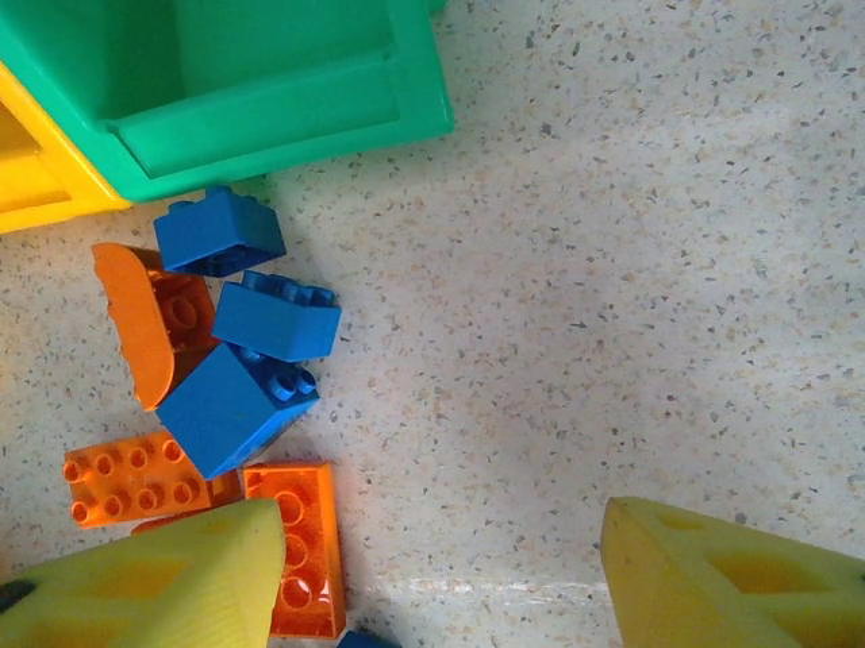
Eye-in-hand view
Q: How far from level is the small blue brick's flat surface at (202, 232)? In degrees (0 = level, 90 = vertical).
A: 1°
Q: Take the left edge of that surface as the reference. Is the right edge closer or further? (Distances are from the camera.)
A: closer
